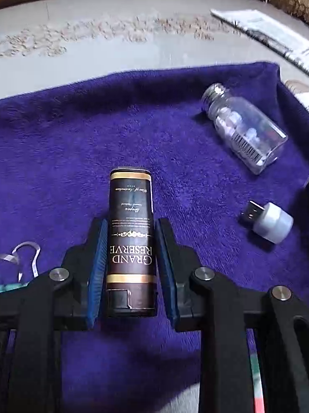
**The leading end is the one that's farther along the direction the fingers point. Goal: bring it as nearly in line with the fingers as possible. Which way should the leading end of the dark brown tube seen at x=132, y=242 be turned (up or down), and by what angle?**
turn it 42° down

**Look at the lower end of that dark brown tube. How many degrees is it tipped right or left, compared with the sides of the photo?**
1° right

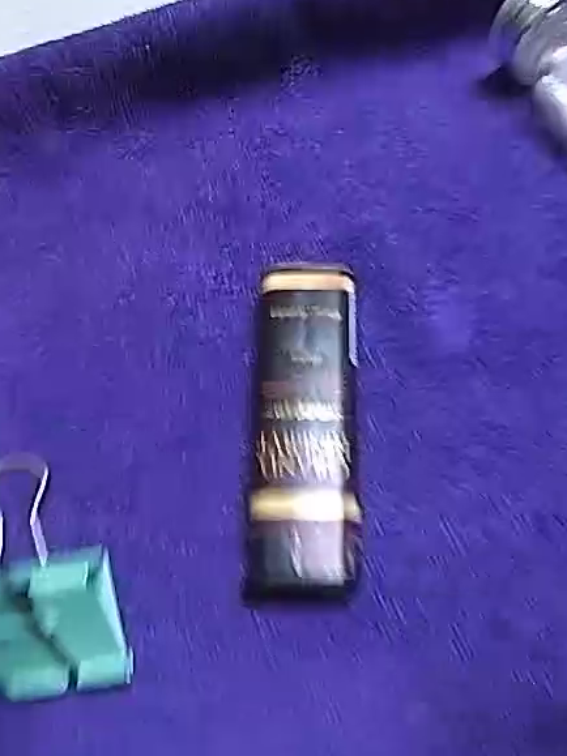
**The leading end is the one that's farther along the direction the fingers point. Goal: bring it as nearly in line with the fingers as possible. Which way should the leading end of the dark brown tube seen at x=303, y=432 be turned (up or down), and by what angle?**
turn it 36° down

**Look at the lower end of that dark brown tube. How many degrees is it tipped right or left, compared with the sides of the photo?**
2° left

